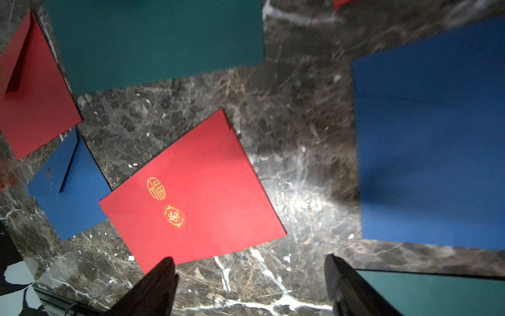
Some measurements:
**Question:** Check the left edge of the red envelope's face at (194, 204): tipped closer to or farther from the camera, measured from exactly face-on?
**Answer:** Farther.

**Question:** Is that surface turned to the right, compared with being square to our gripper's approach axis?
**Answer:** No.

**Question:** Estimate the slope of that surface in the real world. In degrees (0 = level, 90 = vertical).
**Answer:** 0 degrees.

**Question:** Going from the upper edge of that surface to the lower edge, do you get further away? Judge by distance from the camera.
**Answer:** Yes.

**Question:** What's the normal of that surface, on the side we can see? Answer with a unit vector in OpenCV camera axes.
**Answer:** [-0.34, 0.28, -0.90]

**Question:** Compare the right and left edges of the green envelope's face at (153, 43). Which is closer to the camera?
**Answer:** Right.

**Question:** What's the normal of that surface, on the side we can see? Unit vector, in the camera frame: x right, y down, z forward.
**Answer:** [-0.34, 0.28, -0.90]

